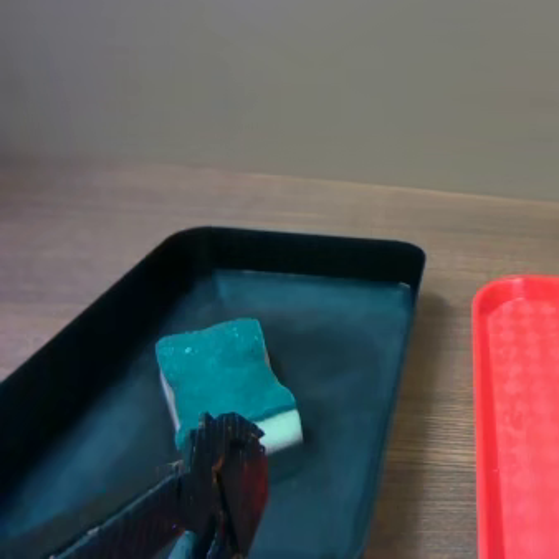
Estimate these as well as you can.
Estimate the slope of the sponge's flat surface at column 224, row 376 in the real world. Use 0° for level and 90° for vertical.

1°

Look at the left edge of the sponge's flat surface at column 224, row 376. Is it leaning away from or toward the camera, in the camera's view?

away from the camera

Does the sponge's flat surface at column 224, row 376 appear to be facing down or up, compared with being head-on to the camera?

up

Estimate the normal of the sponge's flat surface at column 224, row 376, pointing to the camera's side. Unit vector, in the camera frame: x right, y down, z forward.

x=-0.13, y=-0.85, z=-0.51

